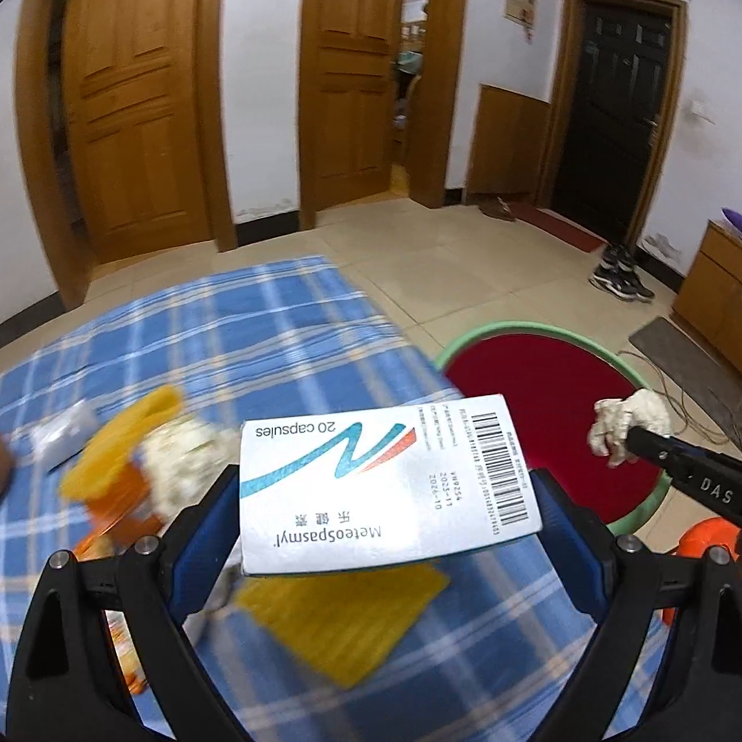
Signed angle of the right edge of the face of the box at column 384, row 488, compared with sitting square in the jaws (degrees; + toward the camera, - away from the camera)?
-2
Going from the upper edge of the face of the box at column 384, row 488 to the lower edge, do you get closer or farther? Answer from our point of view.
Closer.
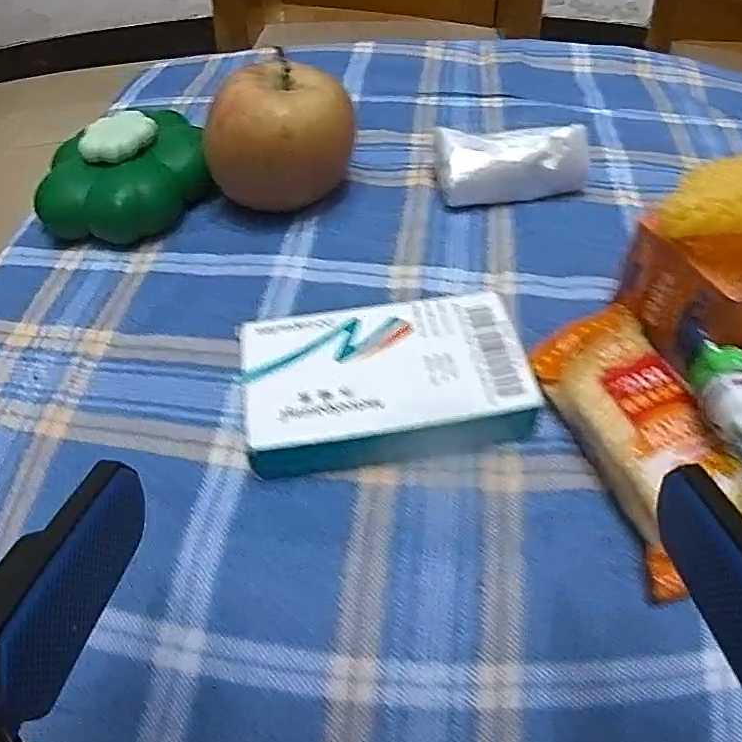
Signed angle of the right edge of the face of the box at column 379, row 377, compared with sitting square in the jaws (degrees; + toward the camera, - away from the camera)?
0
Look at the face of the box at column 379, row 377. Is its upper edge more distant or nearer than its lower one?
More distant.
